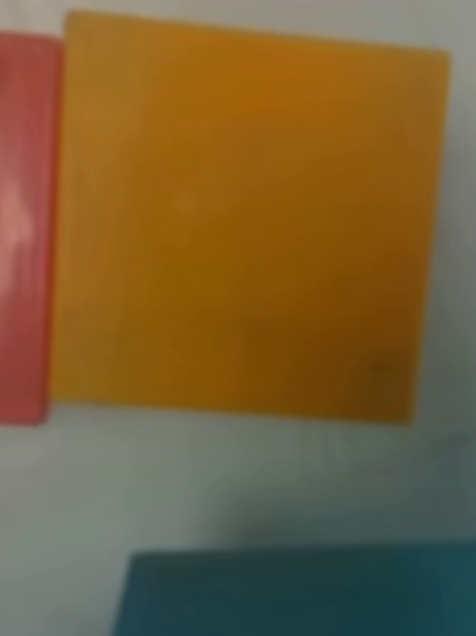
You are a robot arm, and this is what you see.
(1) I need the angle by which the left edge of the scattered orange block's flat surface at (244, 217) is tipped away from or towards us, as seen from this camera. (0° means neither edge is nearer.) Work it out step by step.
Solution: Normal (right, down, forward): [0.10, 0.09, -0.99]
Result: 6 degrees towards.
